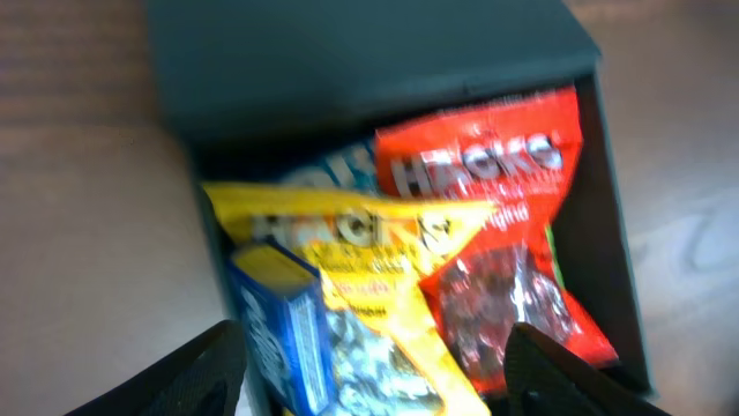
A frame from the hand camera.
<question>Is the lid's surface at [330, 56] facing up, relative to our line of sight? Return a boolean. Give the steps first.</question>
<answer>Normal (right, down, forward): (0.17, -0.42, -0.89)
Result: true</answer>
